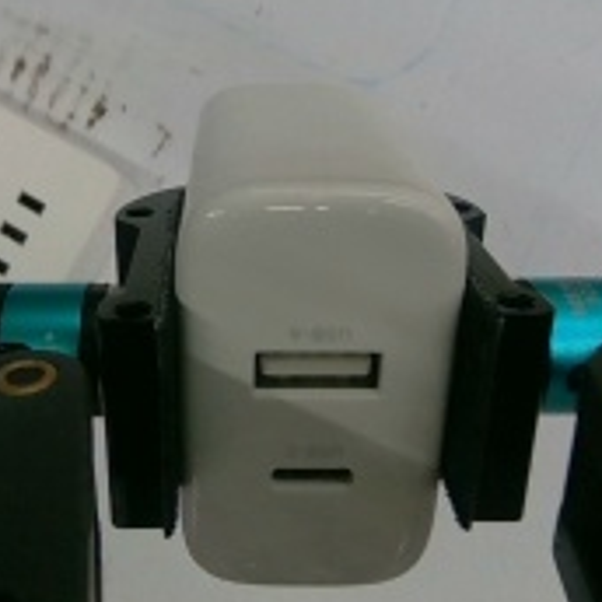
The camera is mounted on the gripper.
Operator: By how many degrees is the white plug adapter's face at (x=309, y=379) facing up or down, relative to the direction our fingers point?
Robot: Down by 2°
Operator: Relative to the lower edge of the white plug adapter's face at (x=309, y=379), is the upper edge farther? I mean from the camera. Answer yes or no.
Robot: No
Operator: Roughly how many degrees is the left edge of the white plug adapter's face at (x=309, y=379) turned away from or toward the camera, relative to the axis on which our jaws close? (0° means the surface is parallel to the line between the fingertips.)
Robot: Away by 1°
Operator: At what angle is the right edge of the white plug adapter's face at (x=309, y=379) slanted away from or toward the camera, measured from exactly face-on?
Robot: Away by 7°
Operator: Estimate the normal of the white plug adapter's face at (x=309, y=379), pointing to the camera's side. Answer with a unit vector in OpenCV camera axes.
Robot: [0.09, 0.46, -0.88]
